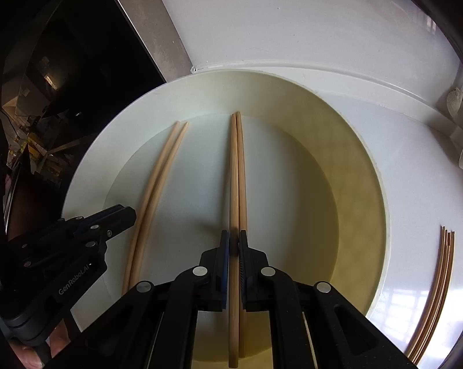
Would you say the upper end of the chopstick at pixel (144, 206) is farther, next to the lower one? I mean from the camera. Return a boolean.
True
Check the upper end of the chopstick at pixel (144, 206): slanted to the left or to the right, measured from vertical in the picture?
To the right.
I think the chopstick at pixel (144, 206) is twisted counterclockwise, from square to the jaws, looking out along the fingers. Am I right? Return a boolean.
False
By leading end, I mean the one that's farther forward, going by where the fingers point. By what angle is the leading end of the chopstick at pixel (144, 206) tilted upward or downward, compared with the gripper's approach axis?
Upward by 55 degrees.
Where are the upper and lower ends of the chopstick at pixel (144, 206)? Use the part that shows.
(178, 121) and (123, 294)
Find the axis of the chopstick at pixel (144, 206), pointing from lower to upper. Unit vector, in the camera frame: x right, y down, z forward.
(0.20, -0.90, 0.39)
